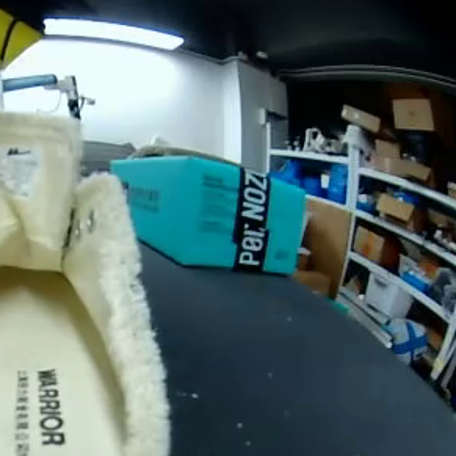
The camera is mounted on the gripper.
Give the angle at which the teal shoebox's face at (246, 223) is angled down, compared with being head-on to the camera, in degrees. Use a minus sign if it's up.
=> 14
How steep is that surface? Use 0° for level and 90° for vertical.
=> 89 deg
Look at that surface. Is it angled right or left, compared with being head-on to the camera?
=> right
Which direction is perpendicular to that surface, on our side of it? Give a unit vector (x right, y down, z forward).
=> (0.57, 0.19, -0.80)
